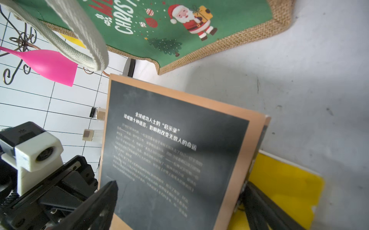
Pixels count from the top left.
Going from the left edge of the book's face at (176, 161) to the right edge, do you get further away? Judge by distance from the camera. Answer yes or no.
no
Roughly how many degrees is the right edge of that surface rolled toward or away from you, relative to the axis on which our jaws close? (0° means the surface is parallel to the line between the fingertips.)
toward me by 28 degrees
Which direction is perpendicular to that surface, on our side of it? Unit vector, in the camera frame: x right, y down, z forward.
x=-0.44, y=0.06, z=-0.90
